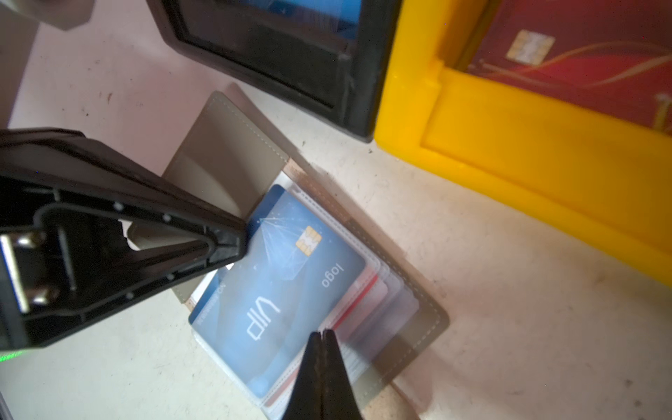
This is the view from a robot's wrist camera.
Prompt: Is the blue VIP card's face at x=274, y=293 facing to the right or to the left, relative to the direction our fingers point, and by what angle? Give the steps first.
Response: Normal (right, down, forward): (-0.23, 0.00, -0.97)
Fingers: (-0.06, -0.45, 0.89)
Result: 19° left

